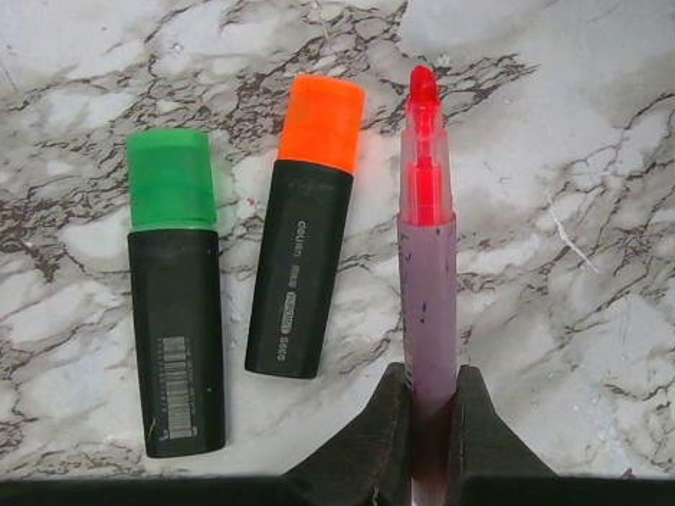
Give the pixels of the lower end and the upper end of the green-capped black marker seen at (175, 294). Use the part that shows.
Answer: (186, 455) and (166, 128)
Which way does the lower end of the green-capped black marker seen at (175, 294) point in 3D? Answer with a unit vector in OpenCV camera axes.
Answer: (0.06, 0.99, -0.15)
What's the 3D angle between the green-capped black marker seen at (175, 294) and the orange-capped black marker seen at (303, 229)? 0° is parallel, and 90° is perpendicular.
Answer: 12°
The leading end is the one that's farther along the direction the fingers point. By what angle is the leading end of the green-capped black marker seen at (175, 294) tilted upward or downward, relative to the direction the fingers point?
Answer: 37° up
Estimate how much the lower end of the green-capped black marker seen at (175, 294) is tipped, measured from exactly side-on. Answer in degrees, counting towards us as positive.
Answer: 6
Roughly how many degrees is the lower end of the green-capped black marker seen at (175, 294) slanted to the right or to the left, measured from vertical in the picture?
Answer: 3° right
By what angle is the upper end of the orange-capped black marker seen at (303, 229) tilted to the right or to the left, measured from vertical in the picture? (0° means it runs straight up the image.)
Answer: 9° right
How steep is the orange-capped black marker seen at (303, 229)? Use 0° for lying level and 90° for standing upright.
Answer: 3°
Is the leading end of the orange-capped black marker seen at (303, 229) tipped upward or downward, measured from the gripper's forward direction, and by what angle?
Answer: 35° up
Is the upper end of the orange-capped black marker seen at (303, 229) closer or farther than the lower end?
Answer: Farther
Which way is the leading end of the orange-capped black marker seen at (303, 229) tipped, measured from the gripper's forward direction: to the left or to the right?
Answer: Right
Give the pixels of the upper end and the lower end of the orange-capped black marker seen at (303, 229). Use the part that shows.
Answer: (328, 76) and (280, 376)
